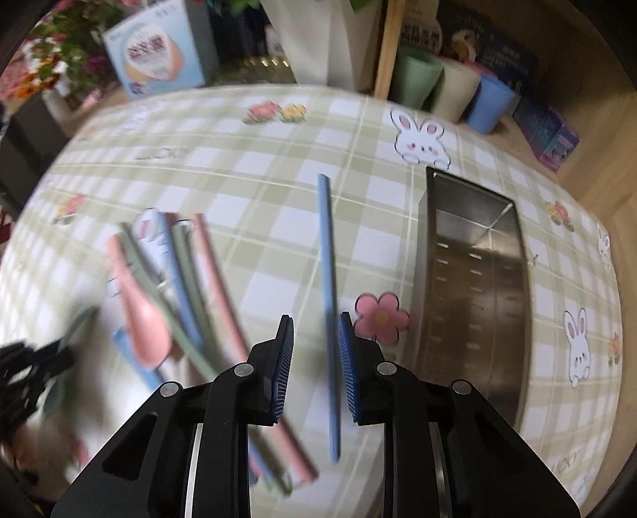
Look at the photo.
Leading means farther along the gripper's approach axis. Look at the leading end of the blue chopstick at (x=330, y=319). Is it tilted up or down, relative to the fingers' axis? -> up
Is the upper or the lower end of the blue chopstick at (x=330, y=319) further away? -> the upper end
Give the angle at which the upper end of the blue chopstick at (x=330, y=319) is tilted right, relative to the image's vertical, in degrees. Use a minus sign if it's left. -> -2
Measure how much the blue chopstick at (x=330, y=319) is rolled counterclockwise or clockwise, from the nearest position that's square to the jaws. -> counterclockwise by 2°
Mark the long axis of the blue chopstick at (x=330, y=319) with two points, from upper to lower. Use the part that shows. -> (x=322, y=174) and (x=335, y=462)
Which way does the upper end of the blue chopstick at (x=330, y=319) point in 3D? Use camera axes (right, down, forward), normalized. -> x=-0.03, y=-0.90, z=0.43
